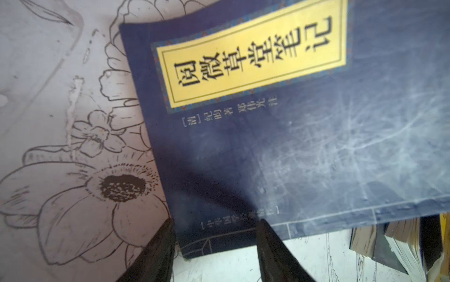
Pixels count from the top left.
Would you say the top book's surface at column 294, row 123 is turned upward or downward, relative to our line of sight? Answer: downward
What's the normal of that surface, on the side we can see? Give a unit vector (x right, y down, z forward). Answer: x=-0.07, y=0.26, z=-0.96
